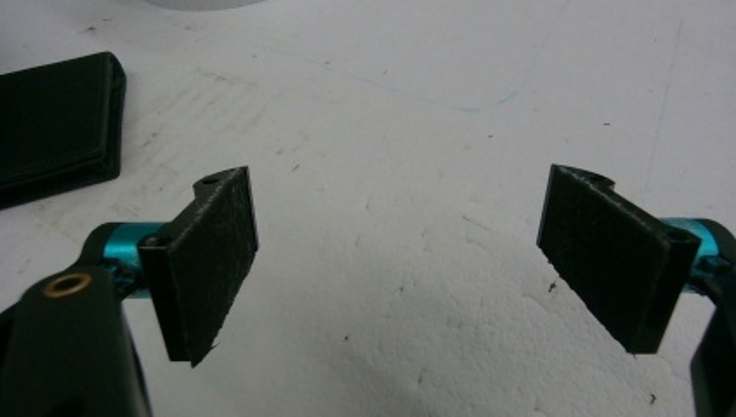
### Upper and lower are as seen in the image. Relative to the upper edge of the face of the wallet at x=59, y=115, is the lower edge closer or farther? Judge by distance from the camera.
Closer.

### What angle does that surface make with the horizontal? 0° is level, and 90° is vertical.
2°.

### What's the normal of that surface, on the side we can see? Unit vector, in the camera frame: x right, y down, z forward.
[-0.05, -0.55, -0.83]

